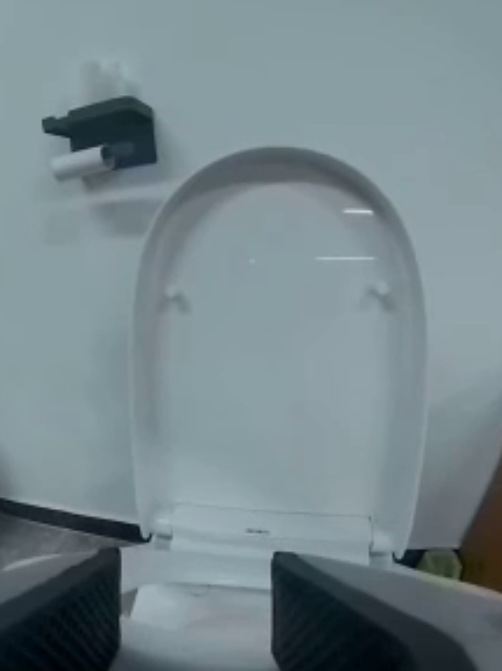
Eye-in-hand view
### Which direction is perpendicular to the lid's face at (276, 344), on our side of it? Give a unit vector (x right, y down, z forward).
(-0.09, 0.15, -0.98)

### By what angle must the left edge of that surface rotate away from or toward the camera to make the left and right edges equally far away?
turn it 1 degree toward the camera

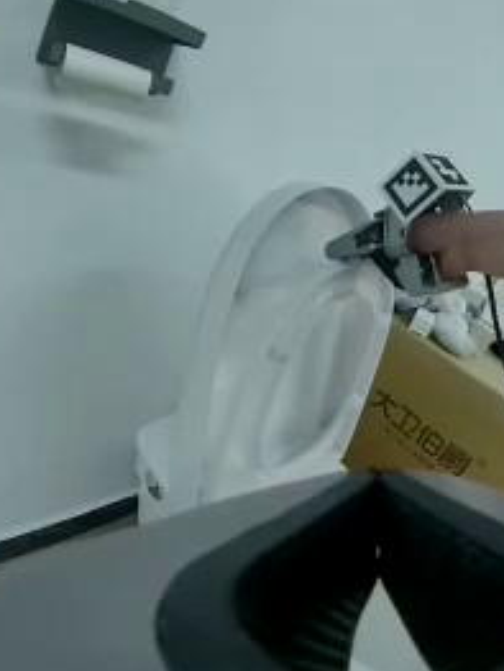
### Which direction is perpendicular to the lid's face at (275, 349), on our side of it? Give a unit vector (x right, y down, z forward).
(0.61, 0.42, -0.67)

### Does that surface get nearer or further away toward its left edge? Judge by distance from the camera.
nearer

